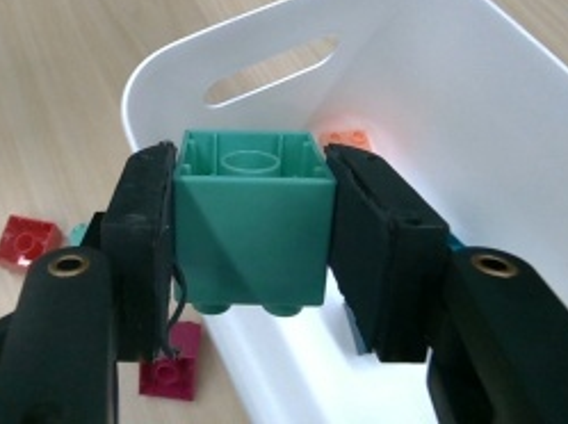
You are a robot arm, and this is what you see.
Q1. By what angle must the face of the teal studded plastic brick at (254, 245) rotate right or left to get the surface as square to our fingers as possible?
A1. turn it right by 9°

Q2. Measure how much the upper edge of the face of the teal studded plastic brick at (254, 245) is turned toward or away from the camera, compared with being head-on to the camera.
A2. toward by 28°

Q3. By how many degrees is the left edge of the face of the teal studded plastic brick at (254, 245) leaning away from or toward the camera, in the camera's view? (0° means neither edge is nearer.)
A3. away by 4°

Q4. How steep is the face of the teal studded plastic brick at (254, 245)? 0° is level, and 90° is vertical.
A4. 47°

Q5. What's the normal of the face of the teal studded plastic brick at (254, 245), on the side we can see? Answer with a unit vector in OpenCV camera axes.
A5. (-0.01, 0.41, -0.91)

